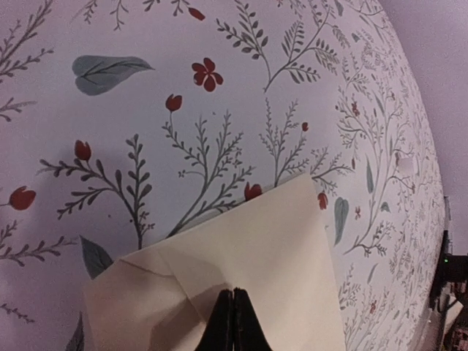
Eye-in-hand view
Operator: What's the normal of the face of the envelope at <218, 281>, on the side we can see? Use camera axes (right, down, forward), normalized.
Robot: x=0.55, y=-0.10, z=-0.83
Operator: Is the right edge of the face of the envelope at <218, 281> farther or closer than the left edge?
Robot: Farther.
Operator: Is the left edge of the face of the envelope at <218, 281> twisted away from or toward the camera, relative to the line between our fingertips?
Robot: Toward.
